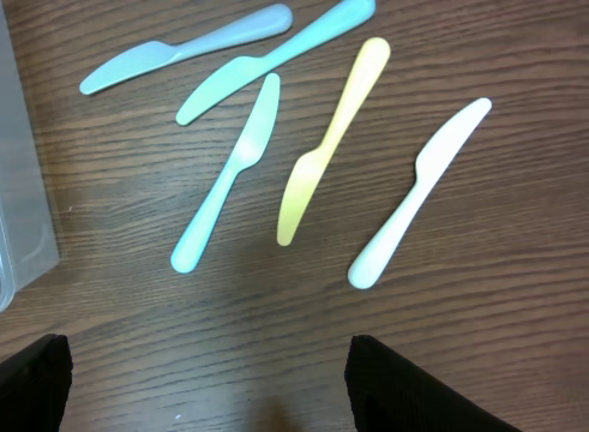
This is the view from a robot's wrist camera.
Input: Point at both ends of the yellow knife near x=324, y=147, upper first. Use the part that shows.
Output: x=384, y=39 and x=273, y=241
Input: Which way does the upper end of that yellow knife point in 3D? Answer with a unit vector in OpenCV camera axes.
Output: x=0.48, y=-0.88, z=0.00
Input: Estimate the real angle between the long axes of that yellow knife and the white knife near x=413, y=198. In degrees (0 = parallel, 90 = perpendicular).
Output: 3°
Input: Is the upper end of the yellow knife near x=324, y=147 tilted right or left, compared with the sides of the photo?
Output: right
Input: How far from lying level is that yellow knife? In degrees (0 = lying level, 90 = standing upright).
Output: 0°
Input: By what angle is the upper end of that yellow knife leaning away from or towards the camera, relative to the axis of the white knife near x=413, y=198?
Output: towards by 2°
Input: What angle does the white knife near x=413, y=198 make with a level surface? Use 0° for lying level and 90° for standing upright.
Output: 1°
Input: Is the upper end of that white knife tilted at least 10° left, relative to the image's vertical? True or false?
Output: false
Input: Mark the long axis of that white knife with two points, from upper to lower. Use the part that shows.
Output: x=477, y=95 and x=356, y=288
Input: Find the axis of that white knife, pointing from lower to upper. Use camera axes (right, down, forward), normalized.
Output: x=0.51, y=-0.86, z=0.04
